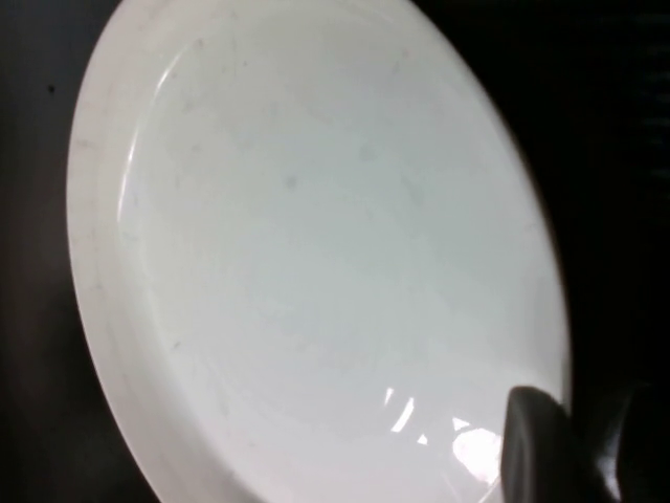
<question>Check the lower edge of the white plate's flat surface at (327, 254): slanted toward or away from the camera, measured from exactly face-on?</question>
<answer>away</answer>
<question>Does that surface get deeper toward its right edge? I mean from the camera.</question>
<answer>no</answer>
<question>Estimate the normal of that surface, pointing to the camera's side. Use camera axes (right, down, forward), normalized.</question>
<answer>(-0.64, 0.21, -0.74)</answer>
